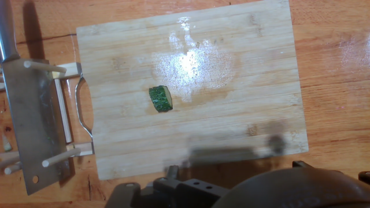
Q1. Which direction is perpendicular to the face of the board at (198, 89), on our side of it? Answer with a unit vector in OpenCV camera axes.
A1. x=-0.03, y=0.04, z=-1.00

